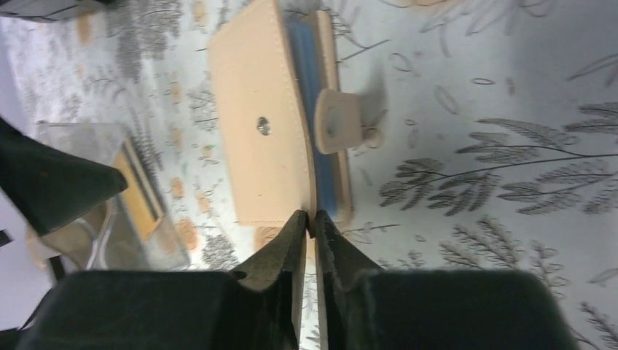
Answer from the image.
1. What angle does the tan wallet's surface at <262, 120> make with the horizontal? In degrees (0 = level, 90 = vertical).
7 degrees.
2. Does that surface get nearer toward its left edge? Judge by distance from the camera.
No.
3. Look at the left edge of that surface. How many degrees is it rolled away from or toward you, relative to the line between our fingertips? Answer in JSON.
{"direction": "away", "degrees": 43}
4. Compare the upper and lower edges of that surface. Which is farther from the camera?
Lower.
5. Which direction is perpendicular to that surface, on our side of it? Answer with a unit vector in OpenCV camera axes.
[-0.70, 0.22, -0.68]
